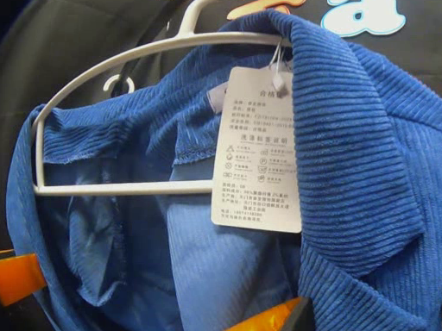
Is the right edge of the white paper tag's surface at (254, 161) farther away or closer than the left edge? closer
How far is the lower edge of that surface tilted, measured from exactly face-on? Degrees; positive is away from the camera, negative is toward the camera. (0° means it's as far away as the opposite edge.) -2
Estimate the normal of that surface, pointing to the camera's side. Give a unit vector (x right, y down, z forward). x=-0.30, y=-0.01, z=-0.95
